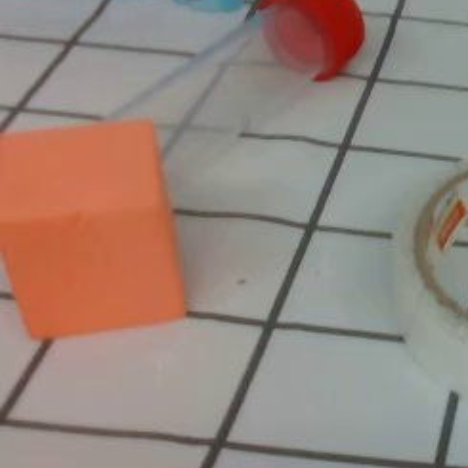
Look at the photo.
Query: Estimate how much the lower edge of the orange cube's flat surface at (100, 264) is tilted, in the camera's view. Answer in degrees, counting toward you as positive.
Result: -41
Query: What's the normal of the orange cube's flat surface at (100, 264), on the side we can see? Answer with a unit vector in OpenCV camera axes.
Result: x=0.03, y=0.63, z=-0.78
